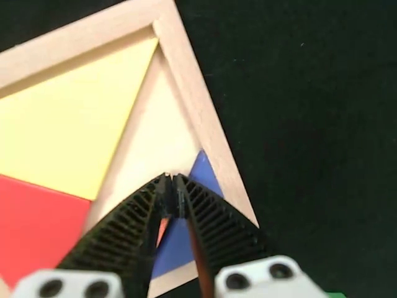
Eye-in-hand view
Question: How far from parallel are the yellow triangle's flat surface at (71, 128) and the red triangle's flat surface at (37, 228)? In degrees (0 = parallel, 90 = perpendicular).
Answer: 1°

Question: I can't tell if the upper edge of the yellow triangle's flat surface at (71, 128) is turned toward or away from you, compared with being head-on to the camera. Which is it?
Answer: Toward me

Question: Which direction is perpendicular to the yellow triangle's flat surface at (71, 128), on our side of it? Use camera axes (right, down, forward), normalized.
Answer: [0.16, 0.27, -0.95]

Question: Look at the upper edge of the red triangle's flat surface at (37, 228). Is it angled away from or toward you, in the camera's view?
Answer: Toward me

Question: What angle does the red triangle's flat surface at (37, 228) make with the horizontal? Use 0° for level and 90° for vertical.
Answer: 1°

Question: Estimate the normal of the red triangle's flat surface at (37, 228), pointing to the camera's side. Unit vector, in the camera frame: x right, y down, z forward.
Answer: [0.18, 0.27, -0.95]

